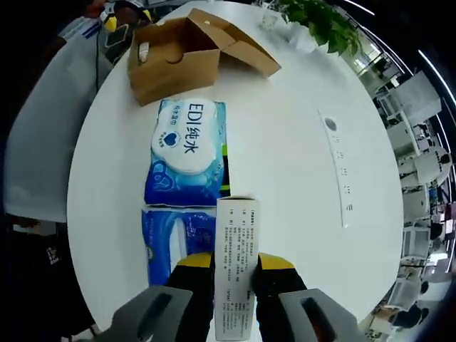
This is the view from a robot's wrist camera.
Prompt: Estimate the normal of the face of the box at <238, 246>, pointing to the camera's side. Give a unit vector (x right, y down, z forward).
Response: x=0.01, y=-0.35, z=-0.94

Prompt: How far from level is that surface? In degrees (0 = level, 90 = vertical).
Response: 10°

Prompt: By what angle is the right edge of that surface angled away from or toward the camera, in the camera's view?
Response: away from the camera by 4°

